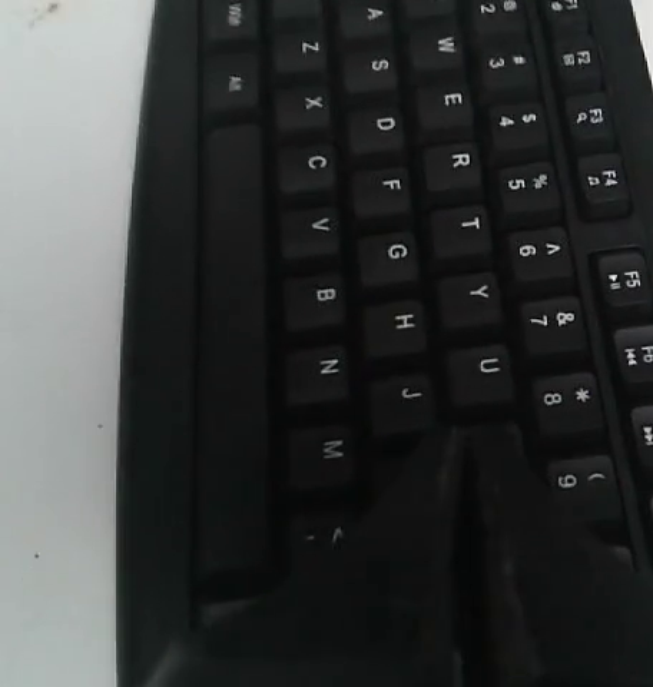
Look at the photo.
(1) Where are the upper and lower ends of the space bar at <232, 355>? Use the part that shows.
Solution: <231, 124> and <232, 594>
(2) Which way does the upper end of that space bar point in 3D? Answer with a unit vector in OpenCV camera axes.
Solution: x=-0.05, y=-0.94, z=0.34
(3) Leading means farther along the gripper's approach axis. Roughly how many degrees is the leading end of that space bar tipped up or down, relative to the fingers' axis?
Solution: Up by 48°.
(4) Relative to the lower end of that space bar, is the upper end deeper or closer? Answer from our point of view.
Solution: Deeper.
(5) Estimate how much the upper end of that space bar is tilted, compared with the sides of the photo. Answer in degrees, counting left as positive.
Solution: 0
